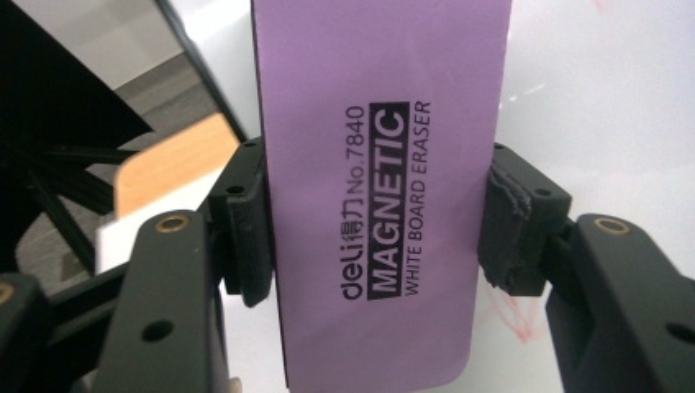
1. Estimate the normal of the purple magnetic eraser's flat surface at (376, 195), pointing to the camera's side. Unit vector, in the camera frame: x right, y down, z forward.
(0.13, 0.31, -0.94)
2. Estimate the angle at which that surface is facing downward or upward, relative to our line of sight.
18° down
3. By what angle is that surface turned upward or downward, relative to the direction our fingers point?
1° down
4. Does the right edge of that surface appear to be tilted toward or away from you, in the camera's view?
away
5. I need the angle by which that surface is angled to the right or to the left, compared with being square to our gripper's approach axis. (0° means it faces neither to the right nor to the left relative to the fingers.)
7° right
